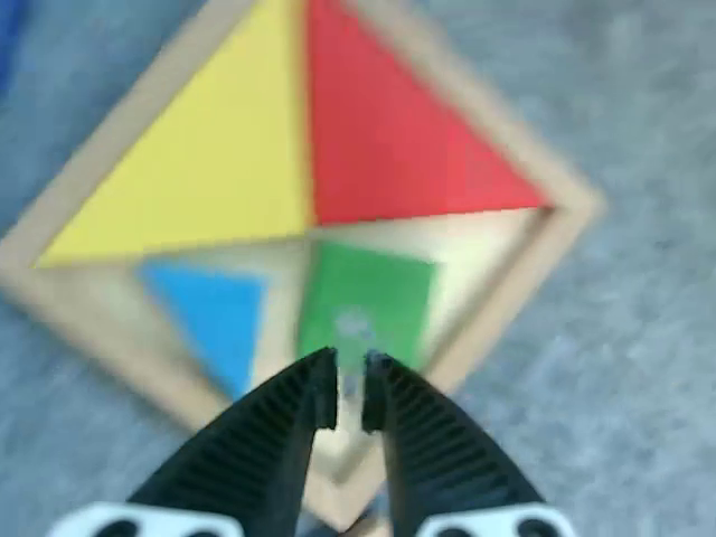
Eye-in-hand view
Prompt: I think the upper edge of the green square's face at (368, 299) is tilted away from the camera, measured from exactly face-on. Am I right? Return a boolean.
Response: False

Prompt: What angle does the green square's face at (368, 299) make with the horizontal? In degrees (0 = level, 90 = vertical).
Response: 2°.

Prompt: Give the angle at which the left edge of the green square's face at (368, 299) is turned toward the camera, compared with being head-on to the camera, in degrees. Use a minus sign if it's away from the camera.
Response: 9

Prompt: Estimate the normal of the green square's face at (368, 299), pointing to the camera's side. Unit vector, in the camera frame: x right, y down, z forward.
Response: (0.13, 0.10, -0.99)

